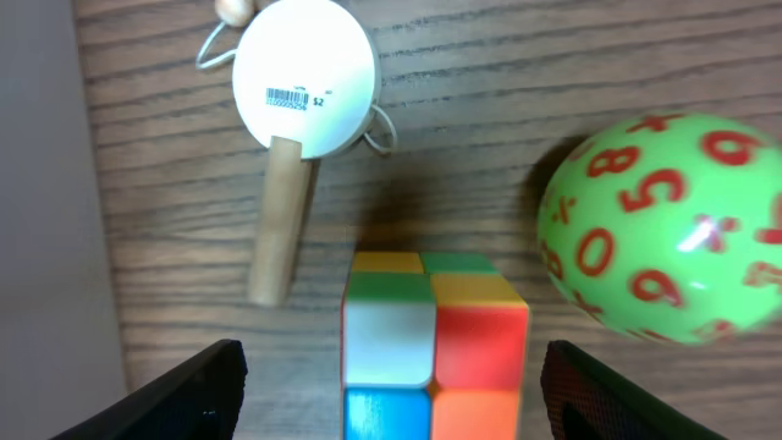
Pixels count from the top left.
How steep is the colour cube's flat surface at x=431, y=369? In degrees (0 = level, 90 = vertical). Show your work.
Normal (right, down, forward): x=0.05, y=0.13, z=-0.99
Up: x=0.02, y=0.19, z=-0.98
Result: 4°

